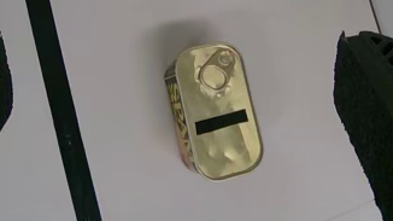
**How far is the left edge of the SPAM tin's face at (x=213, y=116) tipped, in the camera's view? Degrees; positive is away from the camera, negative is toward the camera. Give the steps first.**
Normal (right, down, forward): x=0.27, y=-0.04, z=-0.96
Result: -17

